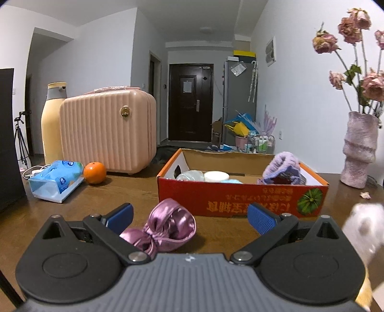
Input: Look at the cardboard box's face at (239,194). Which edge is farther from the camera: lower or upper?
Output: lower
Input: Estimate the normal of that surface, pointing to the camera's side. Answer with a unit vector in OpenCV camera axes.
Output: [-0.11, 0.31, -0.94]
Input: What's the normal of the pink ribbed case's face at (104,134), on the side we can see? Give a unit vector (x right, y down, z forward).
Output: [-0.07, 0.26, -0.96]
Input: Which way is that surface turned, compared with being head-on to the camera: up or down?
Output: down
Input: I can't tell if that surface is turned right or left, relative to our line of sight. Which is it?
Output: left
